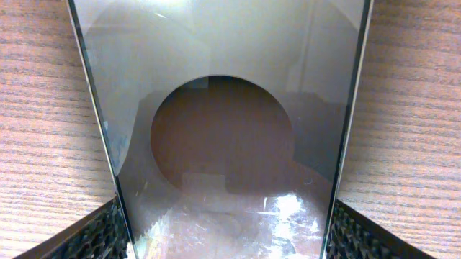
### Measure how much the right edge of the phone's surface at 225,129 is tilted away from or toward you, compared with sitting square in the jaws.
0°

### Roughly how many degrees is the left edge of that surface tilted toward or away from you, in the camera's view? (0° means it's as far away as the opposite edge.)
2° away from me

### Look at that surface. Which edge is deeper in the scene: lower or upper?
the lower edge

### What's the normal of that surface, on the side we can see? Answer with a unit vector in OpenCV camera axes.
x=-0.01, y=0.38, z=-0.92

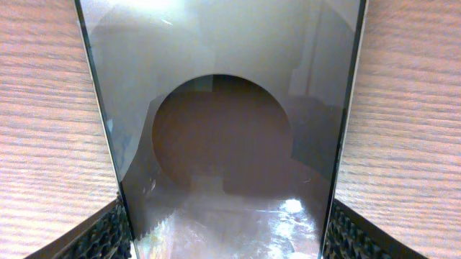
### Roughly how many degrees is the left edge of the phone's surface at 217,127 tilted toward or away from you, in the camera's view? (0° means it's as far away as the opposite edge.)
4° away from me

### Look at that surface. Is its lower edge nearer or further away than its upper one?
further away

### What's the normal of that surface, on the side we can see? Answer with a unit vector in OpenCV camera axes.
x=-0.02, y=0.25, z=-0.97

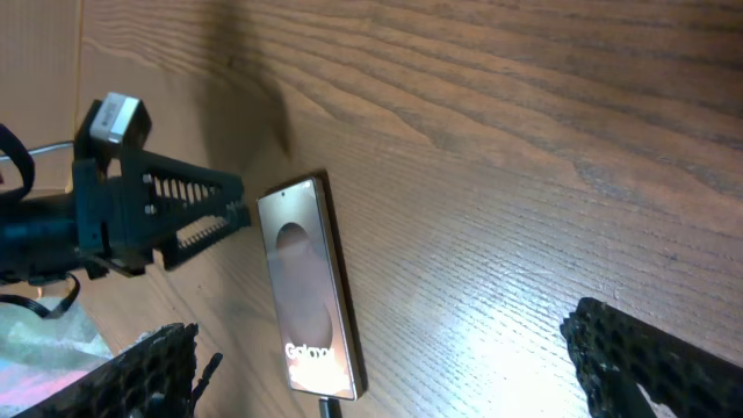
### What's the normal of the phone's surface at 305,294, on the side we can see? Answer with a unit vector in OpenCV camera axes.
x=-0.62, y=0.06, z=-0.78

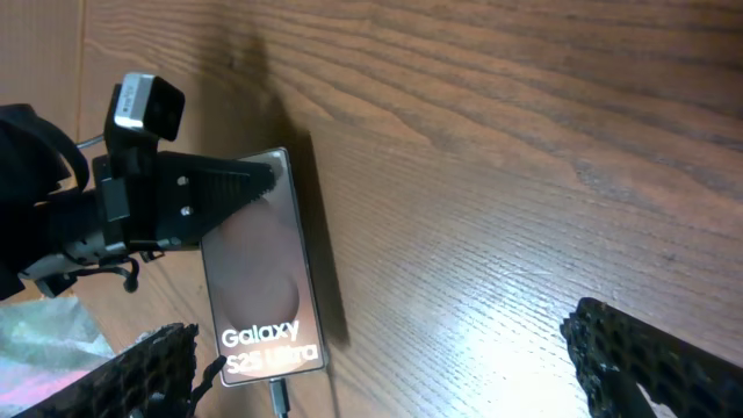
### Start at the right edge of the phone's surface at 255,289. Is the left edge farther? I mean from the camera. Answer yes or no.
yes

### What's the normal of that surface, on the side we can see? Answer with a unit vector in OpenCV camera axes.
x=-0.08, y=-0.08, z=-0.99

